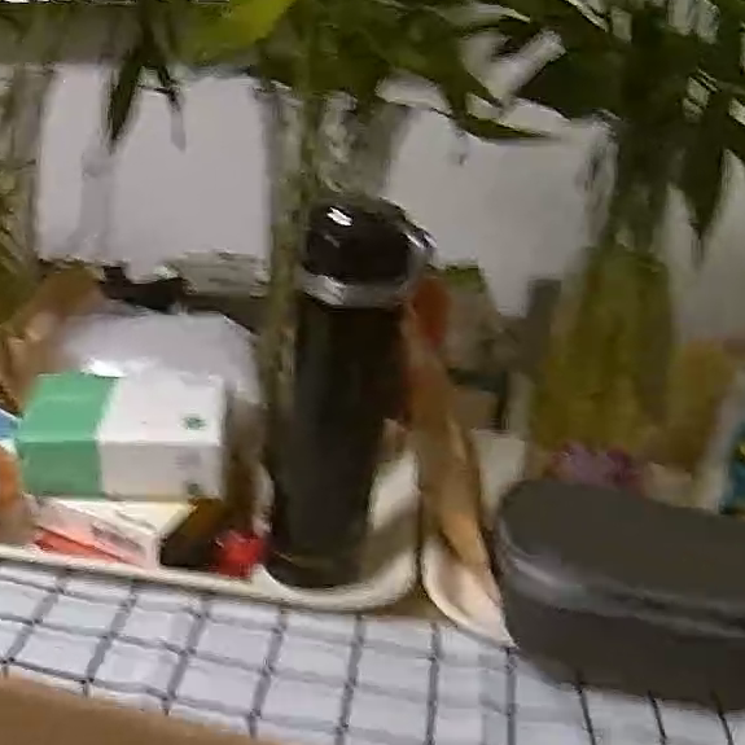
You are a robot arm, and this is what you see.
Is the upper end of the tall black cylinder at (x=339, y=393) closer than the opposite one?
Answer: yes
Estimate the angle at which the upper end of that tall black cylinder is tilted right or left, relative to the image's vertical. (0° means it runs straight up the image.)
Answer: 11° right
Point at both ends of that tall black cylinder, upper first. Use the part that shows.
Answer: (x=374, y=201) and (x=300, y=586)
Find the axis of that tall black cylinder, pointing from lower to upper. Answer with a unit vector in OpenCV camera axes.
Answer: (0.20, -0.92, -0.35)
